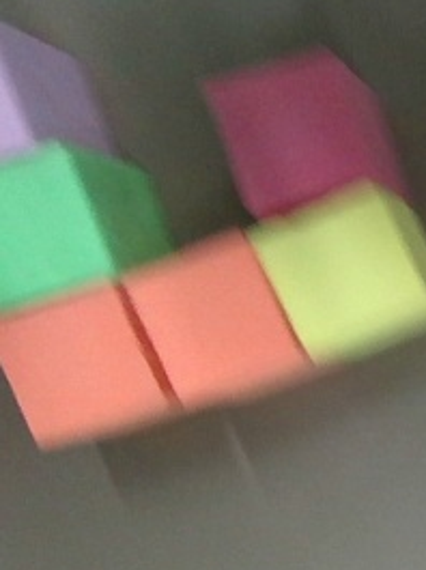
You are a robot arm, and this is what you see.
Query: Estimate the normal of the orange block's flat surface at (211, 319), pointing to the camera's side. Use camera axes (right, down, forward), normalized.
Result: (-0.45, -0.04, -0.89)
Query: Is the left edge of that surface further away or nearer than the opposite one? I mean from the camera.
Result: further away
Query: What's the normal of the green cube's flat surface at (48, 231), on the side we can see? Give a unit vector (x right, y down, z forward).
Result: (-0.37, -0.02, -0.93)
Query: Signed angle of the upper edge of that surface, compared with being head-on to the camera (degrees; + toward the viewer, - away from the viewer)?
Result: -4
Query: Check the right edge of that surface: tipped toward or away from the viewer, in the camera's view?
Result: toward
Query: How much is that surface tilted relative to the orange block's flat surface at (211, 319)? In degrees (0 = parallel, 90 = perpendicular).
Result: 5 deg
